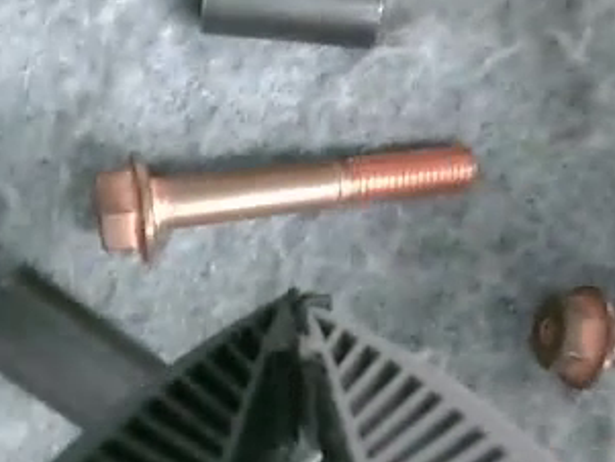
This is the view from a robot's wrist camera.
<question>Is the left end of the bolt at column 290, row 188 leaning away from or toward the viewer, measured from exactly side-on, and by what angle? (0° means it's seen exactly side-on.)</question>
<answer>12 degrees toward the viewer</answer>
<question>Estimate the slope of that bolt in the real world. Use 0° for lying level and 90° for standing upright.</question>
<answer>5 degrees</answer>
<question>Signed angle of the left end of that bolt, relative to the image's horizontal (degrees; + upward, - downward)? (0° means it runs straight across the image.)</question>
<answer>-8</answer>
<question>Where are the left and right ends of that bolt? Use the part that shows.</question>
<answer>column 97, row 215 and column 476, row 162</answer>
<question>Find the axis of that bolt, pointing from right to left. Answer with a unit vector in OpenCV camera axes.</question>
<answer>[-0.97, 0.15, -0.20]</answer>
